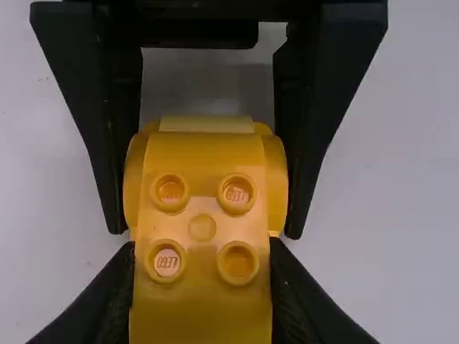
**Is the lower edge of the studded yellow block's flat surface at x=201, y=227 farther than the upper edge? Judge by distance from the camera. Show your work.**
Normal (right, down, forward): [0.07, -0.32, -0.94]
Result: no

